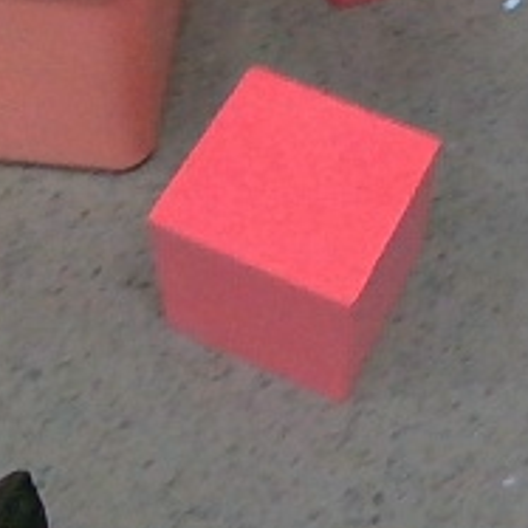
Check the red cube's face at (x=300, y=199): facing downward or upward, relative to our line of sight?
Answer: Upward.
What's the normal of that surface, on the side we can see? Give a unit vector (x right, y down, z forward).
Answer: (0.01, -0.52, -0.85)
